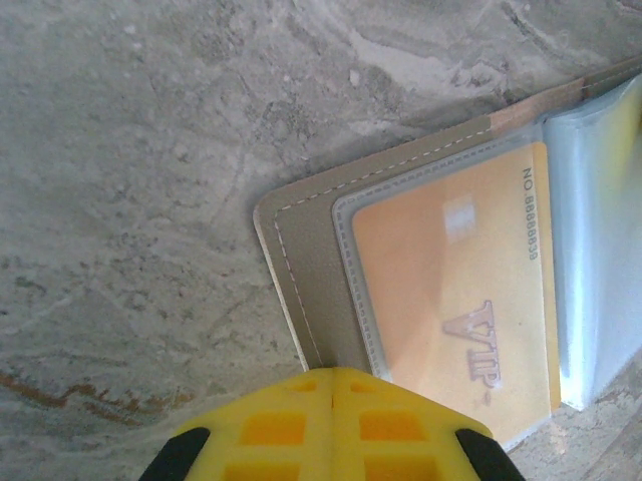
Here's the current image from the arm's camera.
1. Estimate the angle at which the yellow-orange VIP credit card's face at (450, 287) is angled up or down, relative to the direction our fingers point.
Up by 13 degrees.
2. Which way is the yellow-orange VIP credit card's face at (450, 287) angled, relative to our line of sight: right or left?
Right.
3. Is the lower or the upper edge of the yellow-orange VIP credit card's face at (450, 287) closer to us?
The upper edge.
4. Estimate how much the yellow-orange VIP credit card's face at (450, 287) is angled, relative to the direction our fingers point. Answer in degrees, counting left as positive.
-24
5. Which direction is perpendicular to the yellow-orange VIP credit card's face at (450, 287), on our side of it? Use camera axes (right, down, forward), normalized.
[0.37, 0.19, -0.91]
